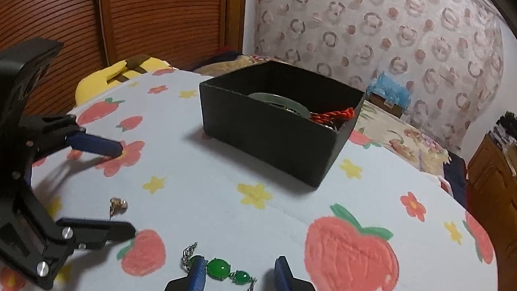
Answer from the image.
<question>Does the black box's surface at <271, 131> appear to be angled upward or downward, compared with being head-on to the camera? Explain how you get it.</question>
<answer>Normal (right, down, forward): x=-0.56, y=0.47, z=-0.69
Result: down</answer>
